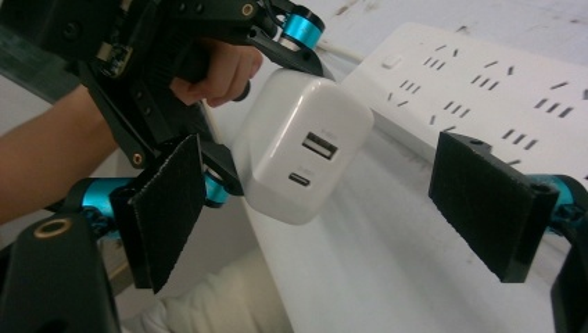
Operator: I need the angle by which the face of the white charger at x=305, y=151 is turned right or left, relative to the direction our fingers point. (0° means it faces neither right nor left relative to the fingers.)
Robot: left by 2 degrees
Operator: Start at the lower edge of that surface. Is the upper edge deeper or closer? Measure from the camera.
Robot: closer
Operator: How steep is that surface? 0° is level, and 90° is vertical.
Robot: 56 degrees
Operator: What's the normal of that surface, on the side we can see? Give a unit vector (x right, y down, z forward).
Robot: [-0.03, 0.26, -0.96]
